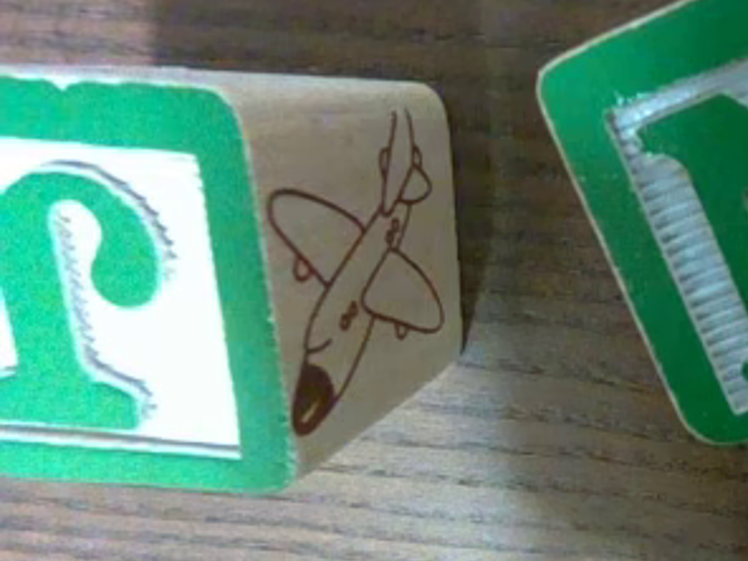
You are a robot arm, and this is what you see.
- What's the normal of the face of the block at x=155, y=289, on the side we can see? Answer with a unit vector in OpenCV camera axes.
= x=-0.48, y=0.23, z=-0.85
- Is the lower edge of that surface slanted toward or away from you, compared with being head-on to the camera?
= Away
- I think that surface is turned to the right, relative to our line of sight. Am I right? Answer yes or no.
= No
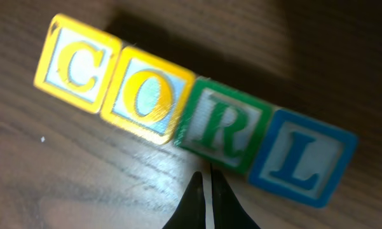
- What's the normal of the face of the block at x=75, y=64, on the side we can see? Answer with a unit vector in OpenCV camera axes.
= x=-0.15, y=0.11, z=-0.98
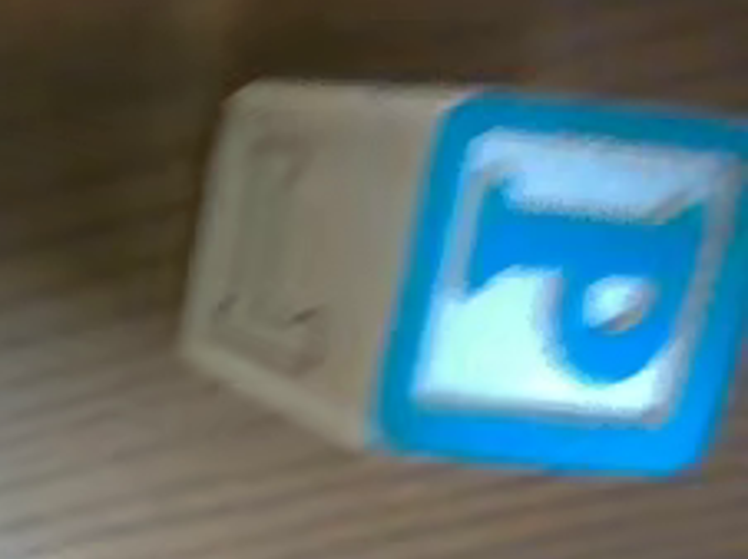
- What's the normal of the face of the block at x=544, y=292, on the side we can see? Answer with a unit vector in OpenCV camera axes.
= x=0.56, y=0.19, z=-0.80
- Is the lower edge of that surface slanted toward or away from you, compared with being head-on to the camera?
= Away
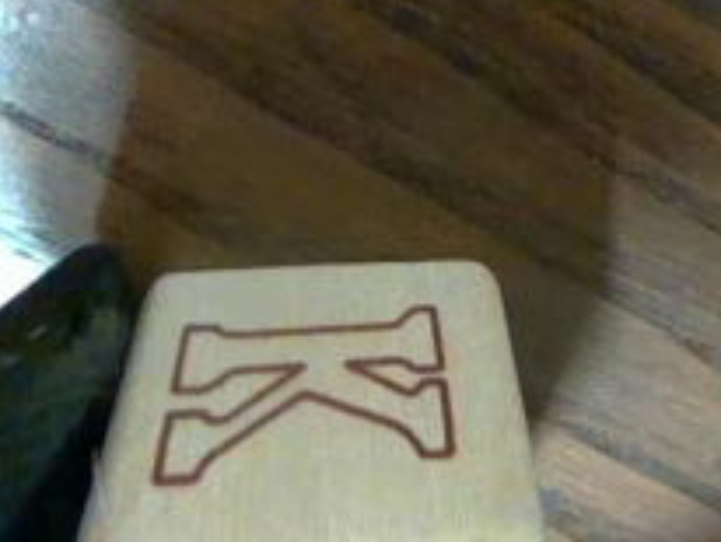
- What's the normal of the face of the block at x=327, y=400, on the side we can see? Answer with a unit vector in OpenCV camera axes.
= x=-0.05, y=-0.82, z=-0.57
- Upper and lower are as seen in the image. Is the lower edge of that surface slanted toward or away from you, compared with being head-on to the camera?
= Toward
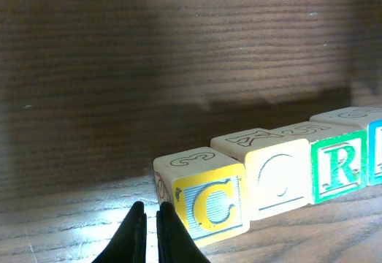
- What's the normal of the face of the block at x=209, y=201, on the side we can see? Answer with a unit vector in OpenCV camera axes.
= x=0.36, y=0.07, z=-0.93
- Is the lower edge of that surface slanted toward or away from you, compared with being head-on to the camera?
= Away
